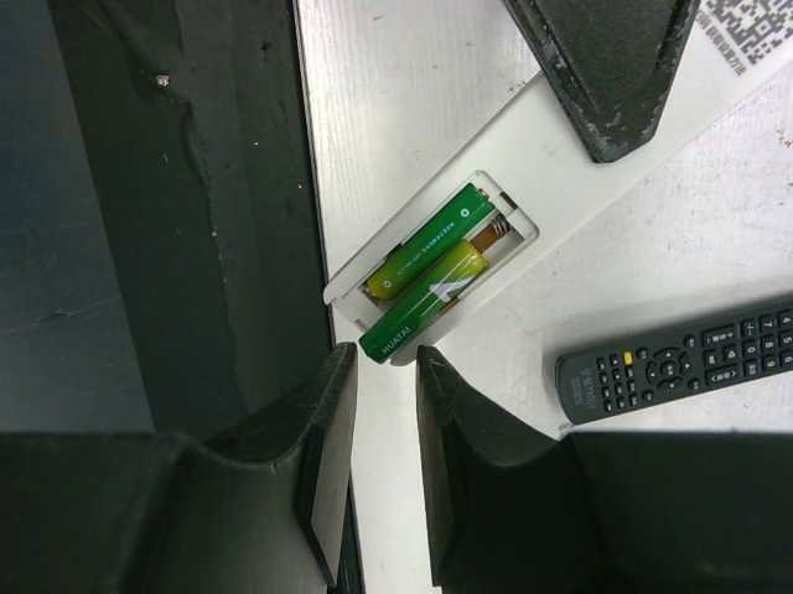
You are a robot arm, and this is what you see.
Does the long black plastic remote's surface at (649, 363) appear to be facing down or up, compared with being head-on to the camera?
Down
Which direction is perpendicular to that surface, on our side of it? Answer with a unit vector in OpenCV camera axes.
[0.02, 0.27, -0.96]
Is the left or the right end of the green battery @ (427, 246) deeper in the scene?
Left
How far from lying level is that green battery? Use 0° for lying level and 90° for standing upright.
11 degrees
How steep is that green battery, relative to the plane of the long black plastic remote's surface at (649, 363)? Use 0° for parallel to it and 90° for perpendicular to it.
14 degrees
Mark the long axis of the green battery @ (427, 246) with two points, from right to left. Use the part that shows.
(483, 194) and (373, 296)
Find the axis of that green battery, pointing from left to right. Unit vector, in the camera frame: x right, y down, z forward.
[0.68, -0.61, -0.42]
